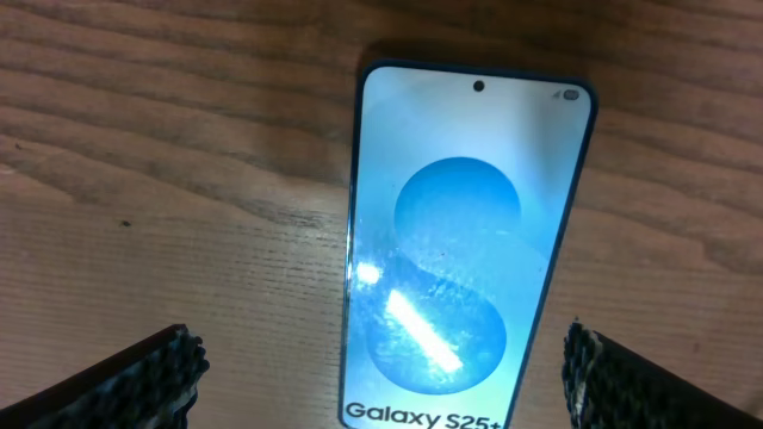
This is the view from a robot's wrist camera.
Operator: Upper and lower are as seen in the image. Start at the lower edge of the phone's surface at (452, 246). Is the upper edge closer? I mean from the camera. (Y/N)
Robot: Y
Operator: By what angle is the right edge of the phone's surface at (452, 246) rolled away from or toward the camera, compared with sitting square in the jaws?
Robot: Toward by 3 degrees.
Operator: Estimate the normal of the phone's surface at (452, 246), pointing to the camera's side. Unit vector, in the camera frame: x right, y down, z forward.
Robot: (-0.07, 0.36, -0.93)
